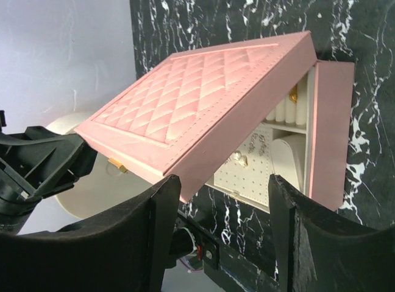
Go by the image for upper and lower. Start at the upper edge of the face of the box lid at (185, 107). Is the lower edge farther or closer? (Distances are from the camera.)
closer
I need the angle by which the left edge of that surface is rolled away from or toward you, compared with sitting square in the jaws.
24 degrees away
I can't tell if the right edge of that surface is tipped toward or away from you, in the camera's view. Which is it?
toward
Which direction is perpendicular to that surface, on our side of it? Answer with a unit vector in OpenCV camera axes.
x=-0.49, y=-0.71, z=-0.51
